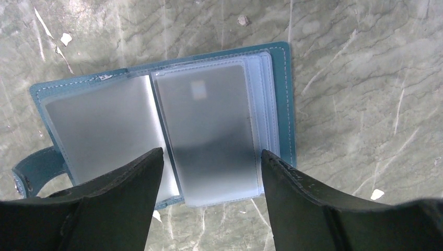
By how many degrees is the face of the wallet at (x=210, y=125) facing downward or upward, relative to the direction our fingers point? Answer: 31 deg up
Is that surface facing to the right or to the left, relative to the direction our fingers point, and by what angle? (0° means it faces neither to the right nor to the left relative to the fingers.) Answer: 2 deg right
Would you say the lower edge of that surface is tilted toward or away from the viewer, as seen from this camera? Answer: away
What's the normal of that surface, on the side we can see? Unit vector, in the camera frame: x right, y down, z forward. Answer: (0.02, 0.33, -0.94)
